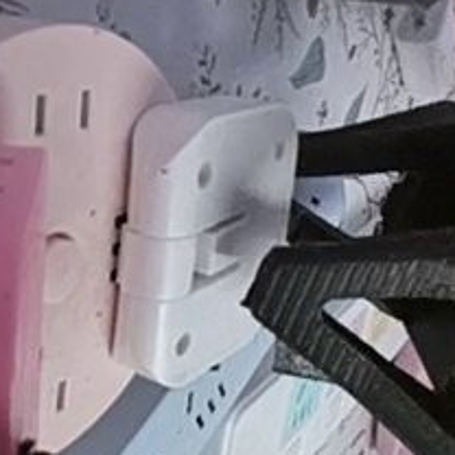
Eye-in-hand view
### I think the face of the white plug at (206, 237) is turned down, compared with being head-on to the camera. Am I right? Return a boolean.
true

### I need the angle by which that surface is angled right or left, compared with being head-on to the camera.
right by 58 deg

